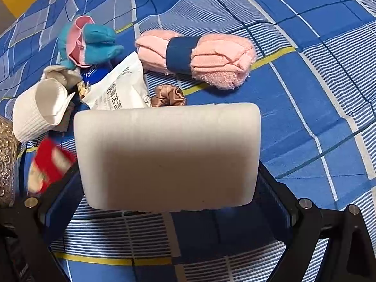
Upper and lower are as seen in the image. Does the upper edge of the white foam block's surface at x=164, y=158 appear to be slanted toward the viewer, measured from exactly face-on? Yes.
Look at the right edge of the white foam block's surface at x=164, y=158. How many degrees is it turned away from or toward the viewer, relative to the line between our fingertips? 4 degrees toward the viewer.
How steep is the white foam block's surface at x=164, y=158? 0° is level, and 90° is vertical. 35 degrees.
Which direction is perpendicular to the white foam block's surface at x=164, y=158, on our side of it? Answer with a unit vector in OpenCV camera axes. x=0.04, y=0.23, z=-0.97
